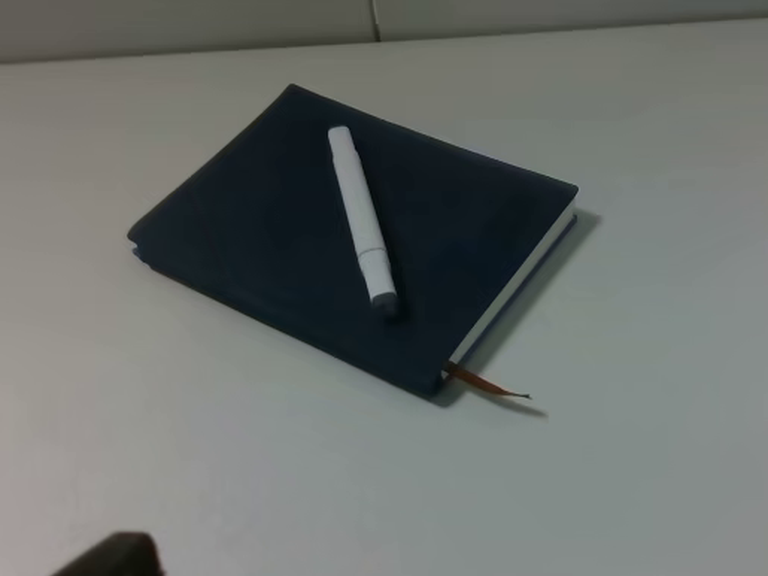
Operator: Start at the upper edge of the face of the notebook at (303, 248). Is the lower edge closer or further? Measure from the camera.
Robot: closer
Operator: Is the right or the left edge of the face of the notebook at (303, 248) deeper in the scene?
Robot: left
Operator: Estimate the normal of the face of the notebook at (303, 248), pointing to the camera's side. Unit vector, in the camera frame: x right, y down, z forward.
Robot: (-0.14, -0.67, -0.73)
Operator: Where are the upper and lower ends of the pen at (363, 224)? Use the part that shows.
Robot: (337, 126) and (388, 318)
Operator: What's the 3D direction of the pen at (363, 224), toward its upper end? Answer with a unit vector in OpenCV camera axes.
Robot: (-0.18, -0.70, 0.69)
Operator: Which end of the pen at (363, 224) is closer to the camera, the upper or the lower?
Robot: lower
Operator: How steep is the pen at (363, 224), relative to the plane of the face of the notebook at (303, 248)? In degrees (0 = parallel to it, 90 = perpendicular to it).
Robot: 1°
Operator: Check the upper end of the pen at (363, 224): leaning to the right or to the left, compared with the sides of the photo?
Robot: left
